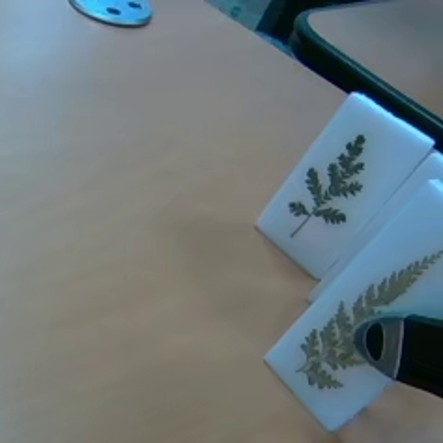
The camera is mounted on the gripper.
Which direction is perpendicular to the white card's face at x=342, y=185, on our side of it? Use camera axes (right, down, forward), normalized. [-0.56, 0.08, -0.82]
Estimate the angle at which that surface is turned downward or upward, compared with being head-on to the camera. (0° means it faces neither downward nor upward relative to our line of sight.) 4° down
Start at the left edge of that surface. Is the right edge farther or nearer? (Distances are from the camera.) Nearer
